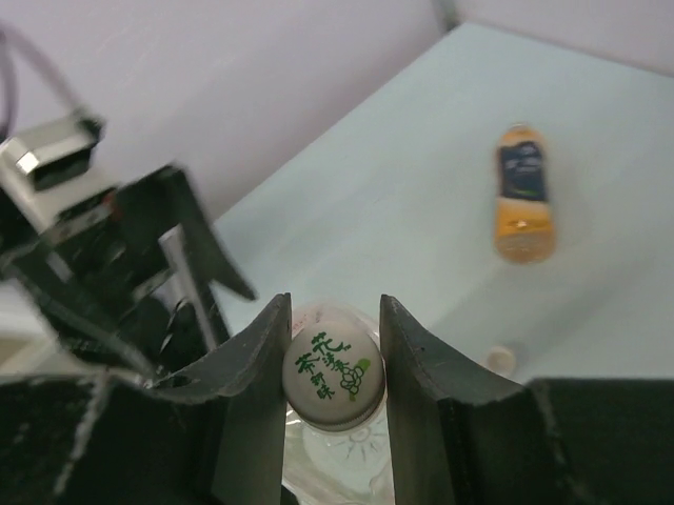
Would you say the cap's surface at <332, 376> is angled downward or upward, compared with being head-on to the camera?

up

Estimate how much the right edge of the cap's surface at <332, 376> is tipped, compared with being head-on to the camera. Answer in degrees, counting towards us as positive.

5

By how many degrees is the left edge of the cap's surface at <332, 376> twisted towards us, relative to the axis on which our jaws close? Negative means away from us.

-3

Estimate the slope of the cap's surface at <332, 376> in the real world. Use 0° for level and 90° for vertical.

23°

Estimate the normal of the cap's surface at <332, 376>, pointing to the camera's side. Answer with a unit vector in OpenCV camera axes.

(-0.08, -0.45, -0.89)

